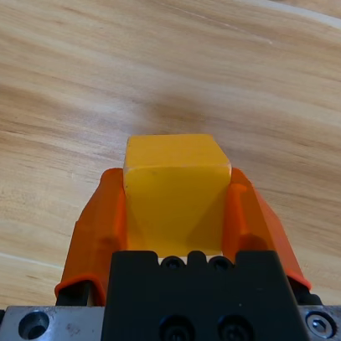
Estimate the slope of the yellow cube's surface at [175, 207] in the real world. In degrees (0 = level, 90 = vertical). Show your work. Normal (right, down, forward): [0.06, 0.40, -0.91]
Up: [0.02, 0.29, -0.96]
Result: 7°
